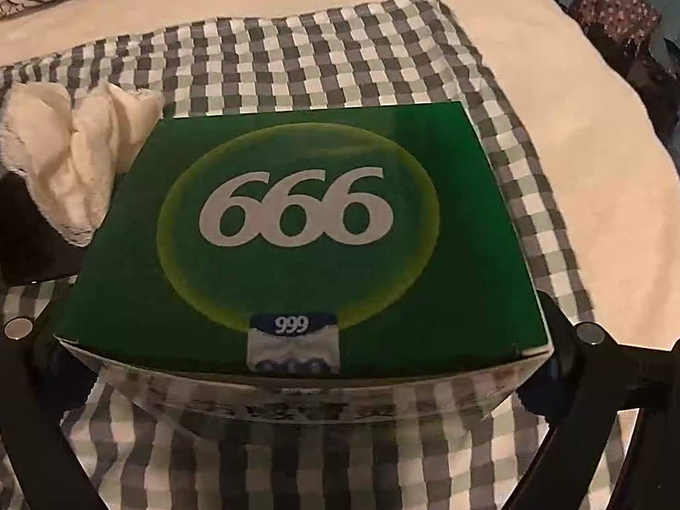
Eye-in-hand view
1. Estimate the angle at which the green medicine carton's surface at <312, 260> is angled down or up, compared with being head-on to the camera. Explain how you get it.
Normal (right, down, forward): (-0.04, -0.57, -0.82)
Result: 34 degrees up
